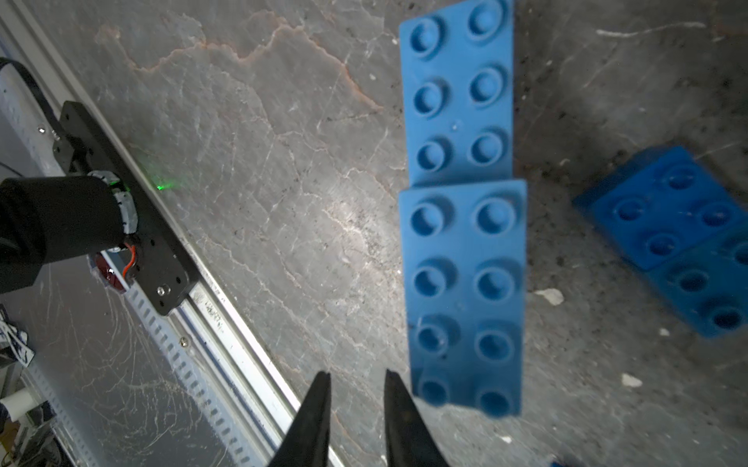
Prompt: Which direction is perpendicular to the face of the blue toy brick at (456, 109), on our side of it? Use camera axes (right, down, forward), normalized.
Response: [-0.30, 0.17, -0.94]

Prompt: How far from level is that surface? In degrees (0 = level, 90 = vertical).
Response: 3°

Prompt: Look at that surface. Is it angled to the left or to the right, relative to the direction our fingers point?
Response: Left

